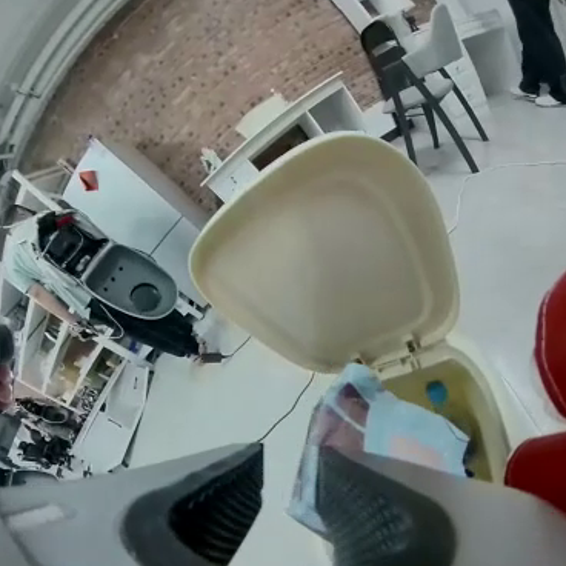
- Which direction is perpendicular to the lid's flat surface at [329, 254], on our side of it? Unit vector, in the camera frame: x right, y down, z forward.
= (-0.06, 0.69, -0.72)
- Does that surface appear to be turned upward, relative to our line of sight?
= no
